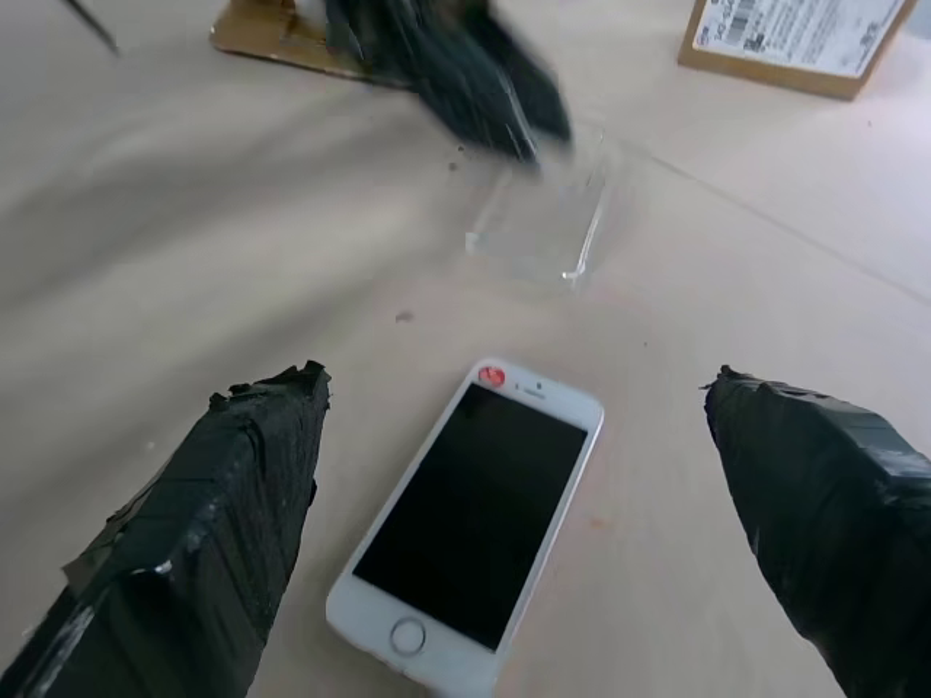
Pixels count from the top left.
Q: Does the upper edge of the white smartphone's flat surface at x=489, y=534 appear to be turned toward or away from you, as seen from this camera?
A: Away.
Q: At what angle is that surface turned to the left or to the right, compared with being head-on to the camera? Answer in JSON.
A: {"direction": "right", "degrees": 7}
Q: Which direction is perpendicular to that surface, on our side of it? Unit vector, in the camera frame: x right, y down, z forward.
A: (0.08, -0.65, -0.75)
